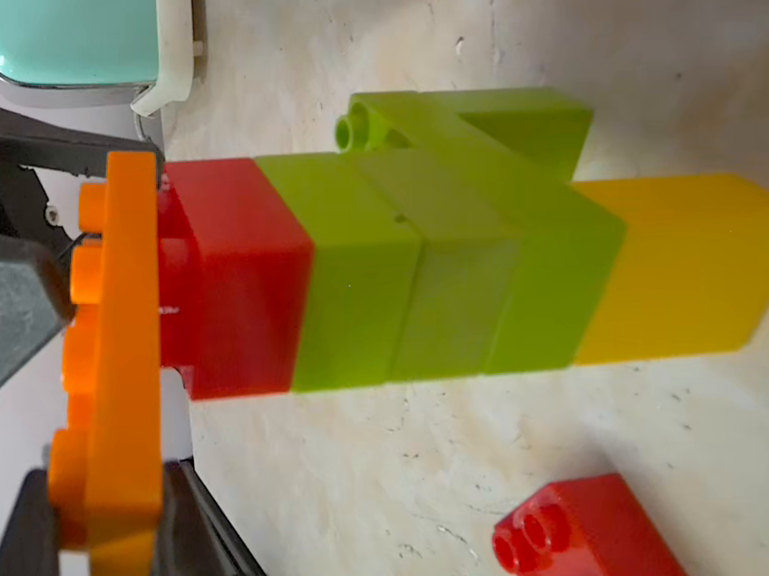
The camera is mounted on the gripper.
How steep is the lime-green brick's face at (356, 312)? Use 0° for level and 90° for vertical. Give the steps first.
Normal (right, down, forward): (0.43, 0.56, -0.71)
Up: (-0.86, 0.13, -0.49)
Result: 87 degrees
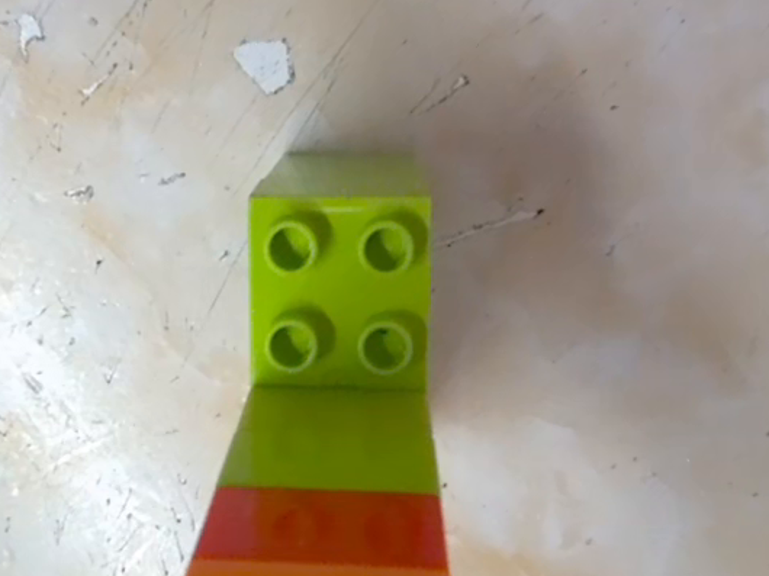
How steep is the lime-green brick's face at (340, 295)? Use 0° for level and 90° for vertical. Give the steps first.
Normal (right, down, forward): (0.04, 0.22, -0.97)
Up: (-0.01, 0.23, -0.97)
Result: 3 degrees
